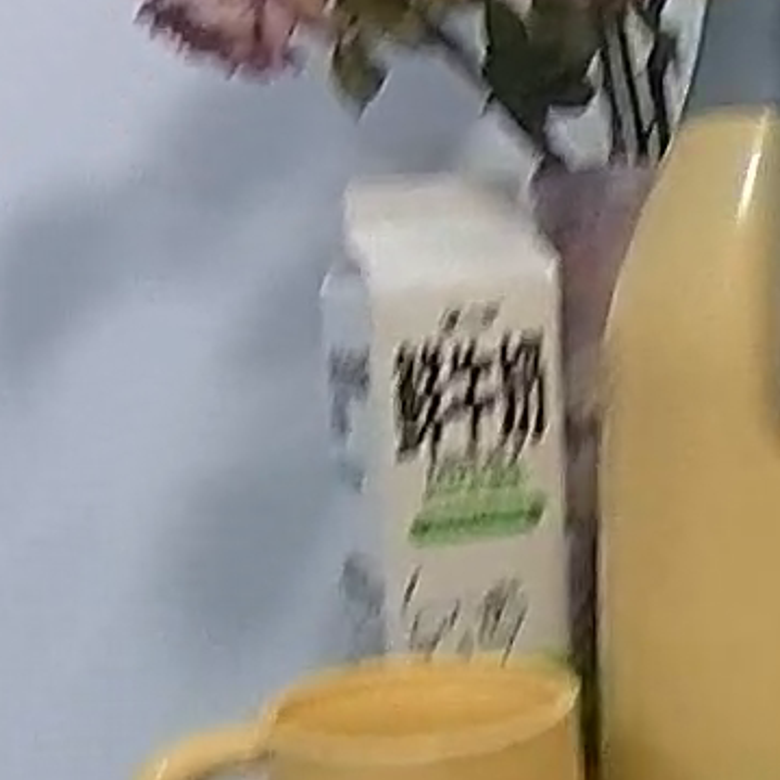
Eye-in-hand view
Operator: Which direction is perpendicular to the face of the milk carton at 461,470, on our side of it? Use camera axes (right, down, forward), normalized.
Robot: [0.23, 0.05, -0.97]
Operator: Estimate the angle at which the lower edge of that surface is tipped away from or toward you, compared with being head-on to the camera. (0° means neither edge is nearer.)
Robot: 6 degrees away
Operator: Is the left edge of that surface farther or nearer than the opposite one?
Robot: nearer
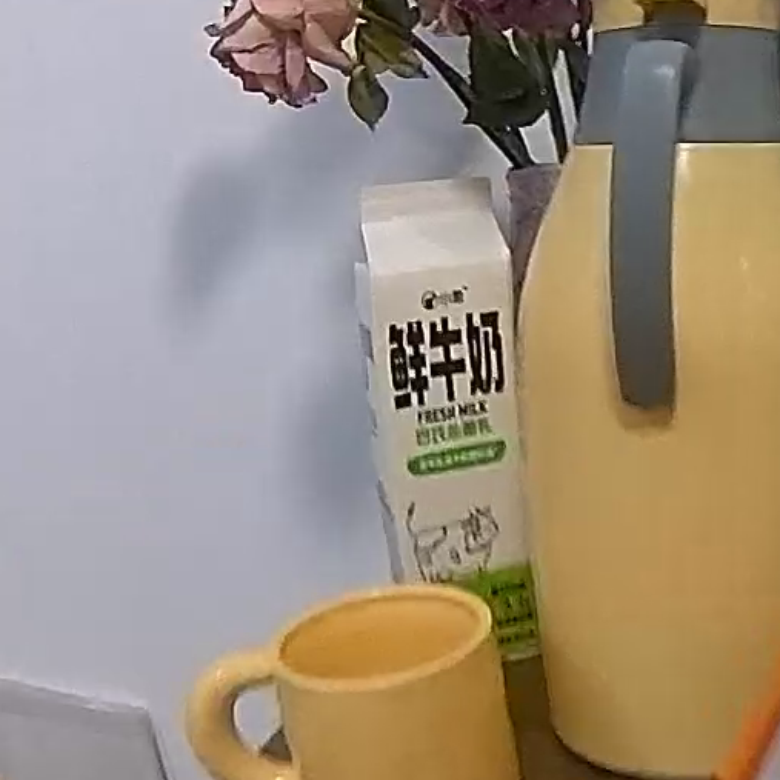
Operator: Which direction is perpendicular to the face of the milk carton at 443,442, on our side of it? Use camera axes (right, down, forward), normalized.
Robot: [0.10, 0.16, -0.98]
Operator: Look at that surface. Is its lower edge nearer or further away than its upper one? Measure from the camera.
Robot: further away
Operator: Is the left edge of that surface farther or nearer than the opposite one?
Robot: nearer
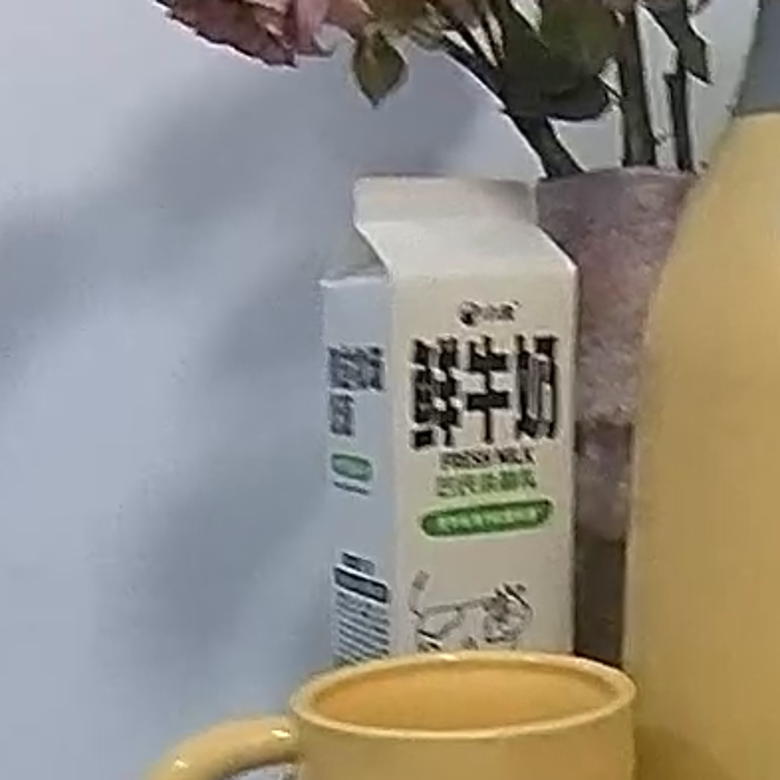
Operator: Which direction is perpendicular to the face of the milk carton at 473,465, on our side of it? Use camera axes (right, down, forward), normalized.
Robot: [0.35, 0.02, -0.94]
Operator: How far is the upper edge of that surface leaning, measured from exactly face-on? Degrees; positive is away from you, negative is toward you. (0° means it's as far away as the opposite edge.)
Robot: -4
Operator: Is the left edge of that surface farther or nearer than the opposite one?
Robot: nearer
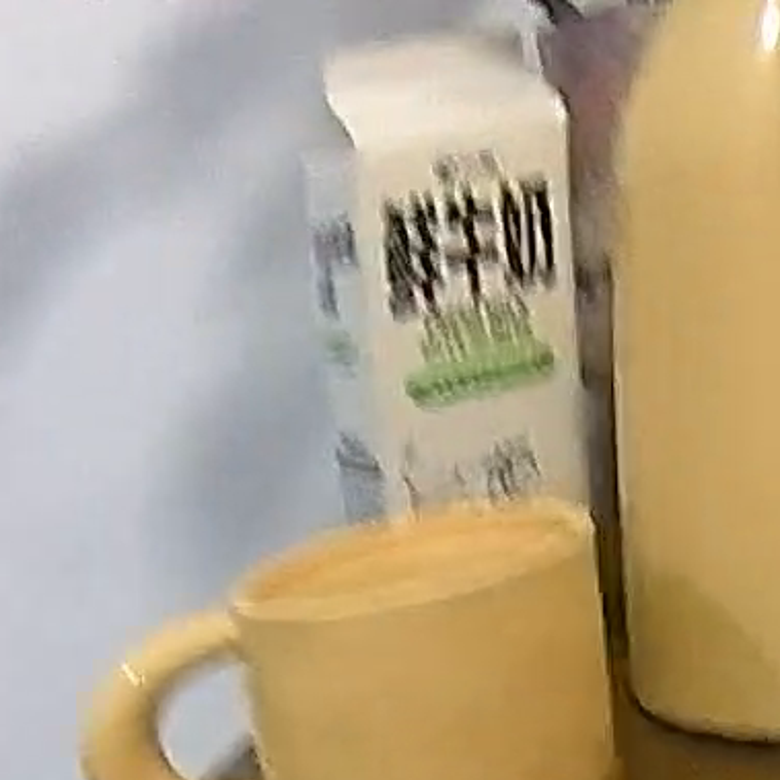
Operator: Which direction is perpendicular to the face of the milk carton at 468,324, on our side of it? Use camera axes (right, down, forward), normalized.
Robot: [0.23, 0.04, -0.97]
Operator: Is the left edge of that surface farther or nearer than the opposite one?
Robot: nearer
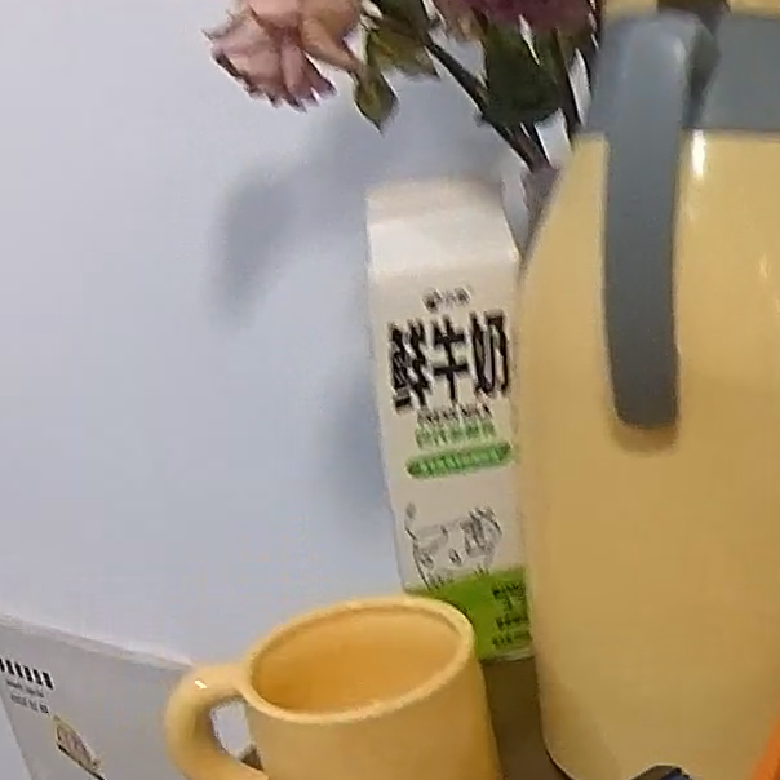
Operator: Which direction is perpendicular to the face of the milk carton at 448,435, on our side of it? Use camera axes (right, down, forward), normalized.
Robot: [0.01, 0.18, -0.98]
